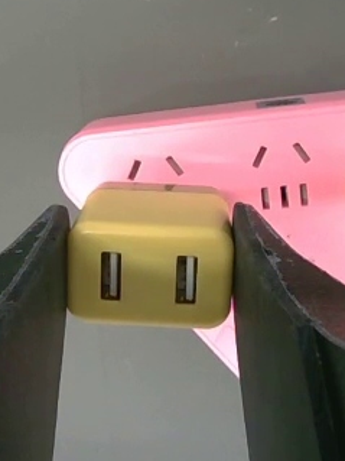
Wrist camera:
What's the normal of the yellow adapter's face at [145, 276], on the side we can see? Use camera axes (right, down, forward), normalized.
[-0.02, 0.28, -0.96]
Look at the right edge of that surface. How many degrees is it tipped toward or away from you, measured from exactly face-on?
4° toward
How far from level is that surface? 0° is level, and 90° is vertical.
15°
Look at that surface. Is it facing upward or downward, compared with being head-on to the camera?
down
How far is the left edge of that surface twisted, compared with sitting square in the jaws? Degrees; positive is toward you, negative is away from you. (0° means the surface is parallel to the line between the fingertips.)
-3
